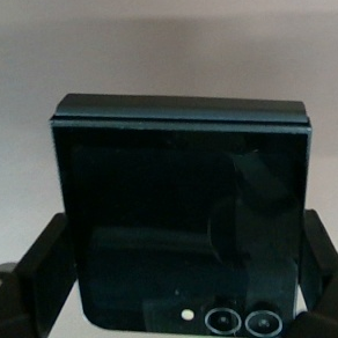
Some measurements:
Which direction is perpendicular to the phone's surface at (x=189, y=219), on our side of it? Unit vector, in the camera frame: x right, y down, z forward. [-0.13, 0.54, -0.83]
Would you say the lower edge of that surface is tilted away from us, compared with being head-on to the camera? yes
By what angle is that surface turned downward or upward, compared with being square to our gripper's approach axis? down by 13°
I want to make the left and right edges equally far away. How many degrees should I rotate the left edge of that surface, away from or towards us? turn it towards us by 6°
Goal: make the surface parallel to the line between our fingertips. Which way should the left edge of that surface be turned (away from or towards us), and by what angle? turn it towards us by 3°
